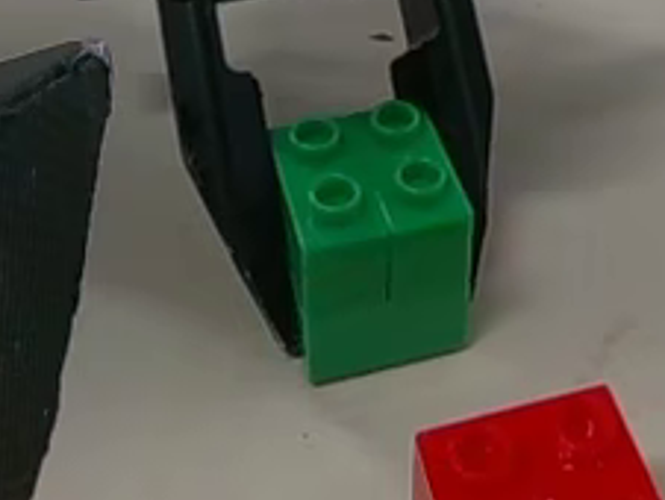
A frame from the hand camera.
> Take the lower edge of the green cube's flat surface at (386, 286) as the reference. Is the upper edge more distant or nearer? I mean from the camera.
Nearer
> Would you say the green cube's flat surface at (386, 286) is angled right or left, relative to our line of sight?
Right
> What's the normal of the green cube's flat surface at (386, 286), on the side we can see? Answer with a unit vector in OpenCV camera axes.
[0.22, 0.77, -0.59]
